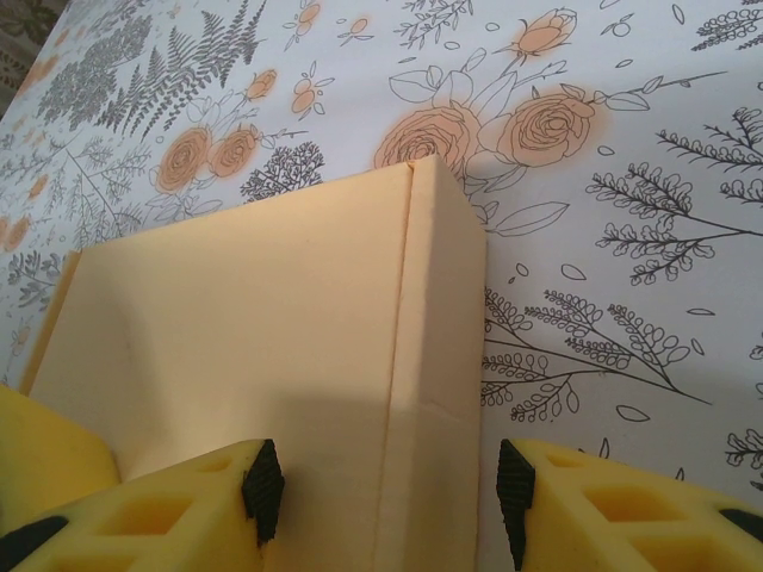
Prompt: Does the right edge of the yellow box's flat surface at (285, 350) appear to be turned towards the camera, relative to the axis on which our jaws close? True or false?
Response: True

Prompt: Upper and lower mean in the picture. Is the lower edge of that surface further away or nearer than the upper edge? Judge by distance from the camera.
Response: Nearer

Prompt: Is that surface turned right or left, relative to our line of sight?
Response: Left

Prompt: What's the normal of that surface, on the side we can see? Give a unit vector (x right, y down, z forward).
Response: [-0.48, -0.32, -0.82]

